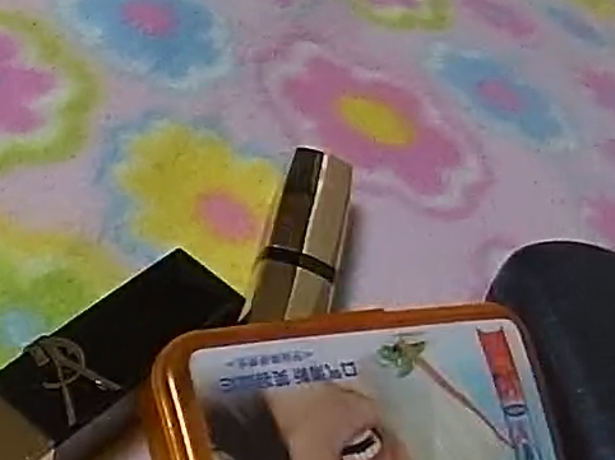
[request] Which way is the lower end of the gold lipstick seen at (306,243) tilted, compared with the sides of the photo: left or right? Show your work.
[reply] Ends: lower (278,332); upper (331,153)
Result: left
